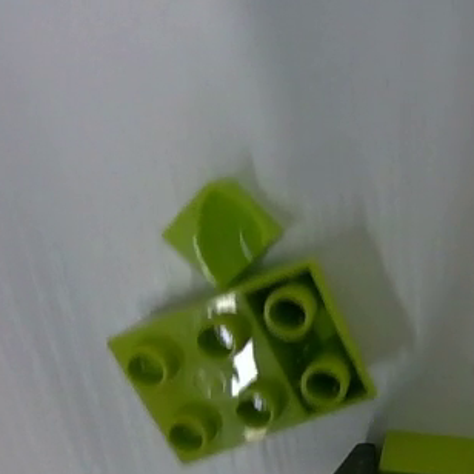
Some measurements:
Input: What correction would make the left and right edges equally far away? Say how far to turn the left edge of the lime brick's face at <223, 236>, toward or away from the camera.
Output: Turn it away from the camera by 5°
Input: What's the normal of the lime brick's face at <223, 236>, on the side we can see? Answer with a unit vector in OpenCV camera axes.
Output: x=0.10, y=0.13, z=-0.99
